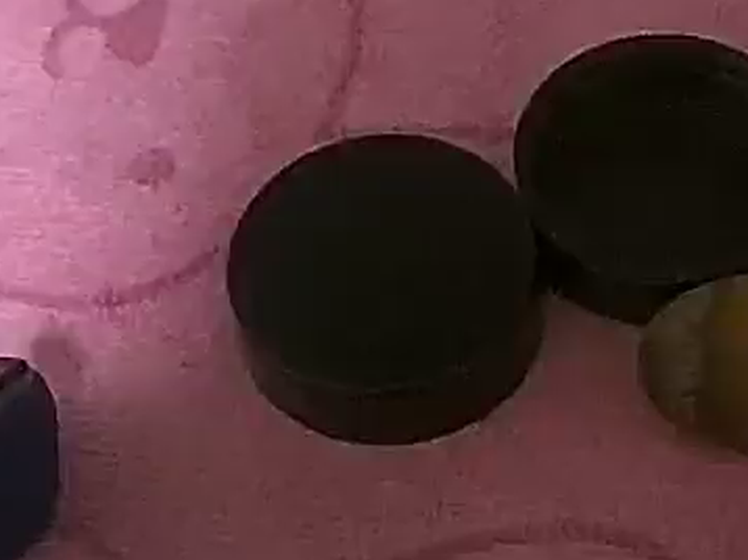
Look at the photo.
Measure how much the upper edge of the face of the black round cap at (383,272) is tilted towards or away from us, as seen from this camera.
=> Away from us by 35°.
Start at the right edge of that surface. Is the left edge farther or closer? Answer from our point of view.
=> Farther.
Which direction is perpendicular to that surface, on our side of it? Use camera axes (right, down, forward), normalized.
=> x=-0.12, y=-0.56, z=-0.82
